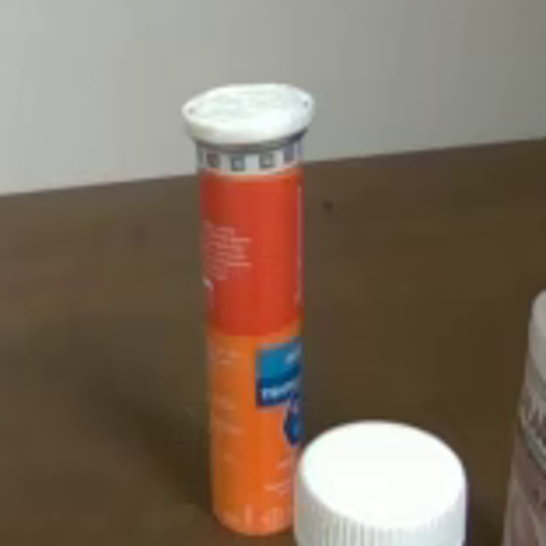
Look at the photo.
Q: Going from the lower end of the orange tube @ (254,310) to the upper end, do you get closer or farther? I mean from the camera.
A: closer
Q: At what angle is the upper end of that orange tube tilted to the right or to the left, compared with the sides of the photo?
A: left by 1°
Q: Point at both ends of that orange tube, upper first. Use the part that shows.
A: (251,85) and (255,533)
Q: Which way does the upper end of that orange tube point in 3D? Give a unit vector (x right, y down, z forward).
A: [0.00, -0.86, -0.51]
